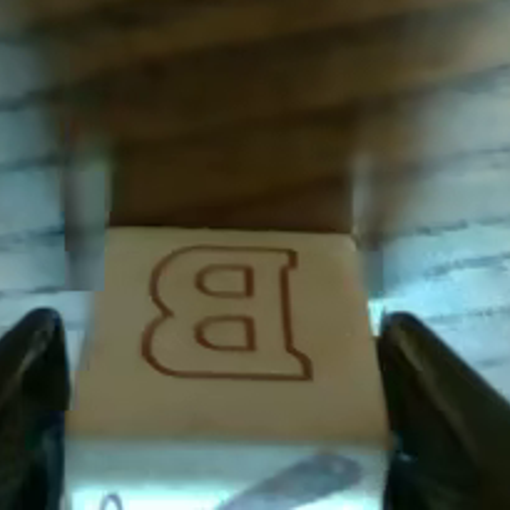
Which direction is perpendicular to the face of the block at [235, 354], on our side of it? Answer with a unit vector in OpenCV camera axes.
(0.08, -0.75, -0.65)
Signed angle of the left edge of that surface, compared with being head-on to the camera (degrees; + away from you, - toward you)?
-5
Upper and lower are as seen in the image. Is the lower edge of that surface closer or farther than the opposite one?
closer
